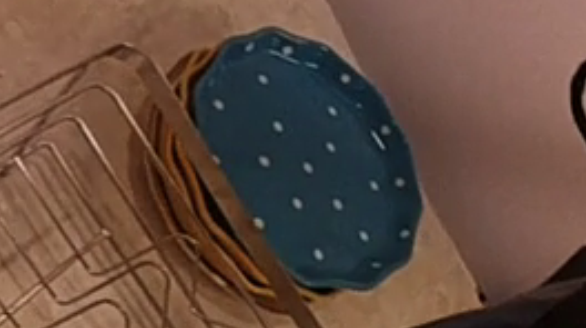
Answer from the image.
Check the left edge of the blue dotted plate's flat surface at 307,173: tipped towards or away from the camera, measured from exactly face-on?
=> towards
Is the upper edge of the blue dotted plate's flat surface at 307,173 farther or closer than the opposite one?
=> farther
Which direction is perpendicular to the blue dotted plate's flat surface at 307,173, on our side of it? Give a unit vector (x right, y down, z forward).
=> (0.60, -0.42, -0.68)
